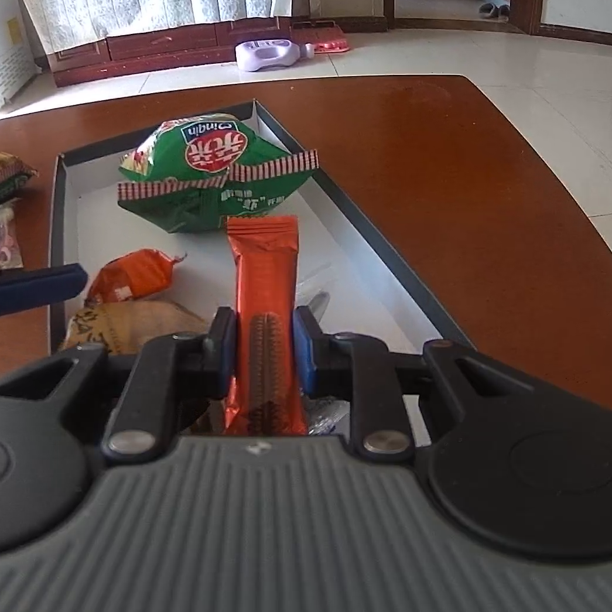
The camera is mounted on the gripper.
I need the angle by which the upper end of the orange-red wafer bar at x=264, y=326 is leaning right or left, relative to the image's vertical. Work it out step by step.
Ends: upper x=267, y=215; lower x=262, y=435
Result: 1 degree right
